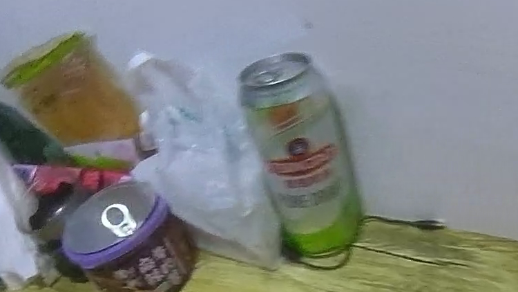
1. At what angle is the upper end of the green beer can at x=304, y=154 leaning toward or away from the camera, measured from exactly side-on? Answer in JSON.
{"direction": "toward", "degrees": 30}
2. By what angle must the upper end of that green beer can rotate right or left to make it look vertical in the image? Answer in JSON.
{"turn": "right", "degrees": 16}
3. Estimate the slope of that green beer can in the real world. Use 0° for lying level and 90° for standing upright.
87 degrees
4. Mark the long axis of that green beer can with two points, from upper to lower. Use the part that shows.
x=275, y=54 and x=331, y=256
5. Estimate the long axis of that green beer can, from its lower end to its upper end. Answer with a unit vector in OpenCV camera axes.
x=-0.28, y=-0.85, z=-0.45
